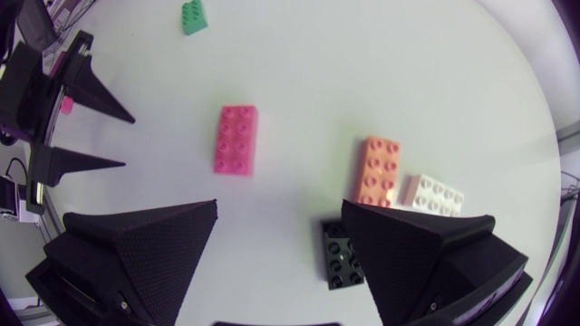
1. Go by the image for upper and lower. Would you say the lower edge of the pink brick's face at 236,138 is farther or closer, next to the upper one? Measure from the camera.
Closer
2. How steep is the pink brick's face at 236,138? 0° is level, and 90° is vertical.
2 degrees
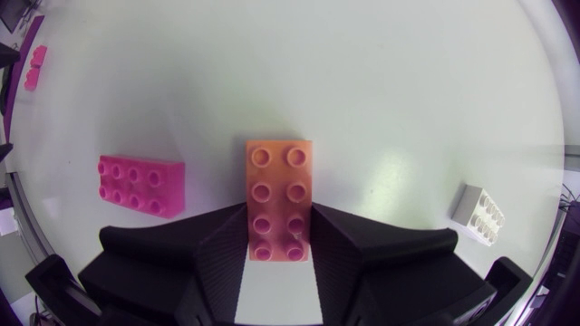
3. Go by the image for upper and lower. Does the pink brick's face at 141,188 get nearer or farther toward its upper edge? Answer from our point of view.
Nearer
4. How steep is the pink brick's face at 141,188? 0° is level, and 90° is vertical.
2 degrees
